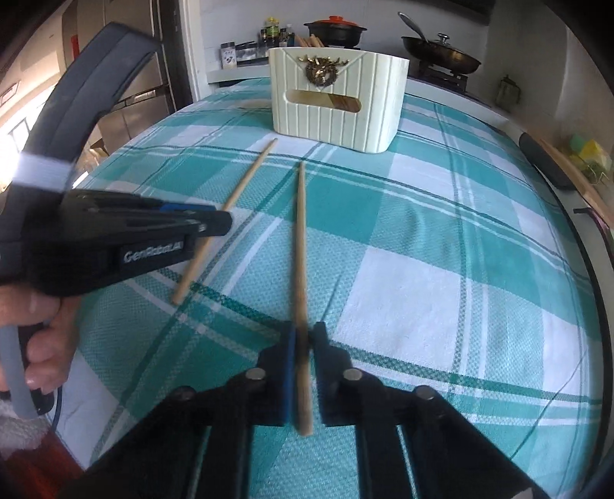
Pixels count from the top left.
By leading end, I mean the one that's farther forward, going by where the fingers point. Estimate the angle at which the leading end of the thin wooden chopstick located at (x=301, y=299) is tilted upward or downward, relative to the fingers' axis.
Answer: 40° upward
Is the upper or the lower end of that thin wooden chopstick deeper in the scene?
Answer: The upper end
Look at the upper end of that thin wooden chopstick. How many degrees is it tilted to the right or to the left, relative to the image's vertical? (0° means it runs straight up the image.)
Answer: 1° to the left
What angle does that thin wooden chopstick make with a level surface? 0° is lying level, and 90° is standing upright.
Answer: 0°
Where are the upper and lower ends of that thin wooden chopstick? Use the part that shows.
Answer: (x=300, y=161) and (x=303, y=436)
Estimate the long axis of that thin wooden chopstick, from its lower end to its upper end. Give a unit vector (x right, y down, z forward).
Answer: [-0.02, -0.78, 0.63]
